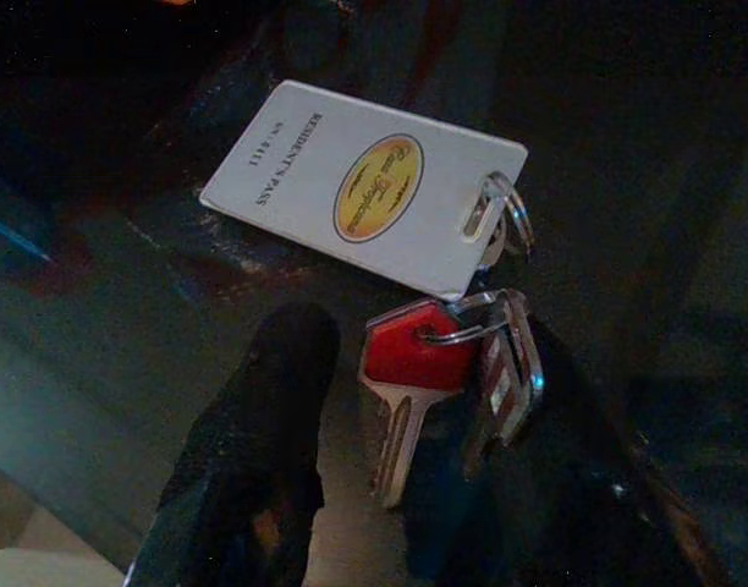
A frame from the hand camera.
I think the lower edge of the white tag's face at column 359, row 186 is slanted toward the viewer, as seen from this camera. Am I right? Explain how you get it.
Normal (right, down, forward): [-0.18, -0.40, -0.90]
Result: yes
